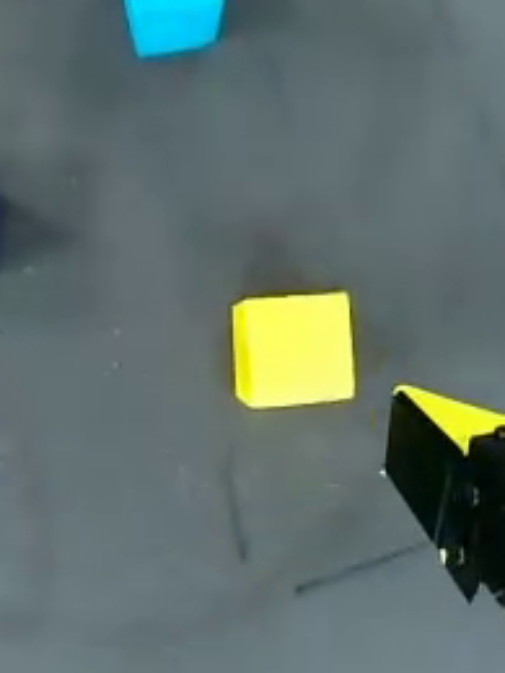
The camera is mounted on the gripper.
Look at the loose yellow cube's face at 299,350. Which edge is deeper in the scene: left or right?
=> Right
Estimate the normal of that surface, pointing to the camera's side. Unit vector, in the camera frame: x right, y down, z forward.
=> [0.17, -0.01, -0.99]
